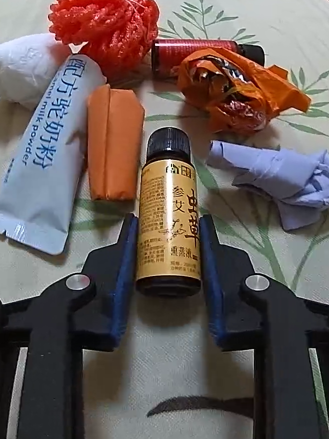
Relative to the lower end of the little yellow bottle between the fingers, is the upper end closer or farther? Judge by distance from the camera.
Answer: Farther.
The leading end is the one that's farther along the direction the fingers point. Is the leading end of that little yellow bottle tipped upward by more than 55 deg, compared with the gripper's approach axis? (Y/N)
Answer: N
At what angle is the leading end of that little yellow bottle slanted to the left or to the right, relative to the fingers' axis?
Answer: 2 deg to the left.
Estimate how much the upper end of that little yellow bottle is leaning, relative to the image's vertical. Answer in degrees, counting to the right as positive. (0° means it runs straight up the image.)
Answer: -2
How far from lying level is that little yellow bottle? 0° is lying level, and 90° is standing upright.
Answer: 0 deg.
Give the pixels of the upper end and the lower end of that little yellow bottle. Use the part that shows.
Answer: <166, 127> and <172, 297>
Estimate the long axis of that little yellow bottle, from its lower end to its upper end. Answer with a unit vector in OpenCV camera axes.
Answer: x=-0.02, y=-0.90, z=0.44
